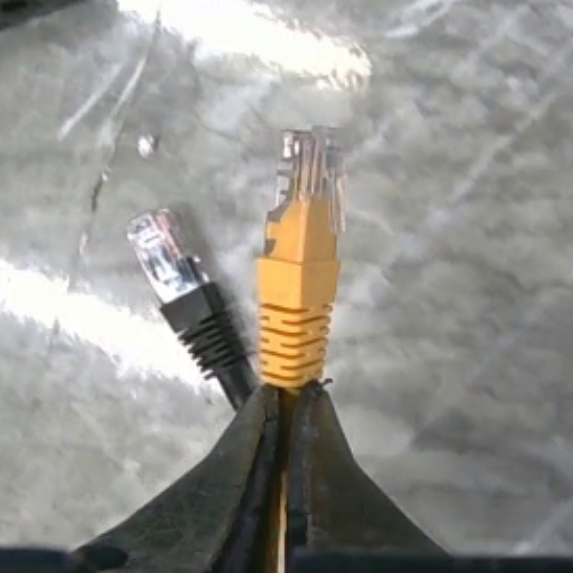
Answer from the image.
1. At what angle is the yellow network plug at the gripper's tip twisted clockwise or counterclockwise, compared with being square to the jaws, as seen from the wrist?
9 degrees clockwise
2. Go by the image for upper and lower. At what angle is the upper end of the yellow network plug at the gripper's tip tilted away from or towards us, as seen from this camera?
7 degrees towards us
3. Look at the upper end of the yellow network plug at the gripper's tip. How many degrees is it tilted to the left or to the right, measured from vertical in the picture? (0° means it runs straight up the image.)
7 degrees to the right
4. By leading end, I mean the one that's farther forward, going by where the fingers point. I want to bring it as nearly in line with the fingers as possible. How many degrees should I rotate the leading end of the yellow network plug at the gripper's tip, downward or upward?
turn it 50 degrees downward
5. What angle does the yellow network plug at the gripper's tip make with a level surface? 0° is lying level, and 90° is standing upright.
1 degree
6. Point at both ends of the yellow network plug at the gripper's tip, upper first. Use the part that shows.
(316, 127) and (286, 389)
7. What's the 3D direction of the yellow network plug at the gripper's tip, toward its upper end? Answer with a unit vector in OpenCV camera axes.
[0.11, -0.98, -0.15]
